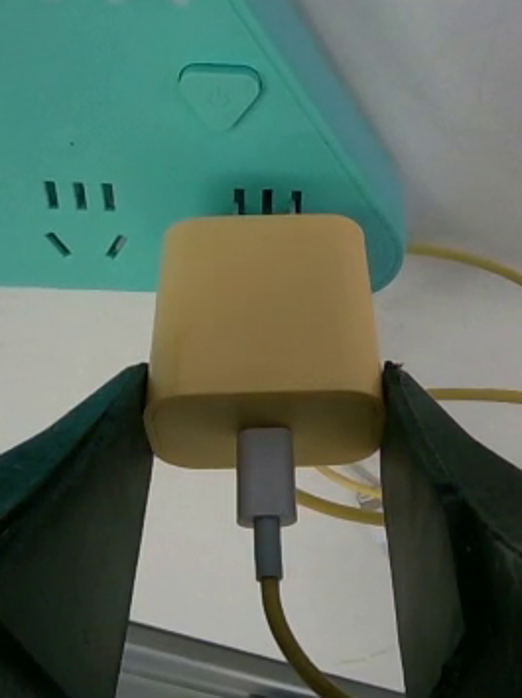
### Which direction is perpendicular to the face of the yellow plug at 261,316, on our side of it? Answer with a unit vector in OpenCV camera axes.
(-0.05, -0.54, -0.84)

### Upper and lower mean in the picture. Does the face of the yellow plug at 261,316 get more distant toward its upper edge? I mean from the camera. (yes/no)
yes

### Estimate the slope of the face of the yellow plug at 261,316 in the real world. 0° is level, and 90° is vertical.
68 deg

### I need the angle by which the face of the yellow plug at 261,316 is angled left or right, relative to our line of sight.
4 deg left

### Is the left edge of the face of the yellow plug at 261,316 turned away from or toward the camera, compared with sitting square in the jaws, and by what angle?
0 deg

